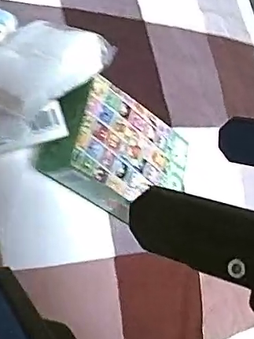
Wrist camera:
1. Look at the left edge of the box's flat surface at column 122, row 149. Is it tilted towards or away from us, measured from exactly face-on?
towards
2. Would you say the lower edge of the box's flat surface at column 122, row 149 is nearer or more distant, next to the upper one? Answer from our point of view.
nearer
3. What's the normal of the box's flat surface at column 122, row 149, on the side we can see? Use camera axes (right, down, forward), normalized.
(0.65, -0.15, -0.75)
